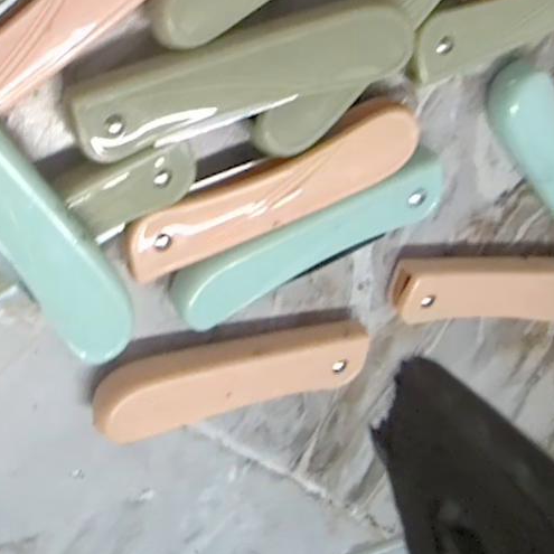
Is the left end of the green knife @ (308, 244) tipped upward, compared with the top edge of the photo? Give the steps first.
Ends: left (176, 308); right (447, 175)
Result: Nope.
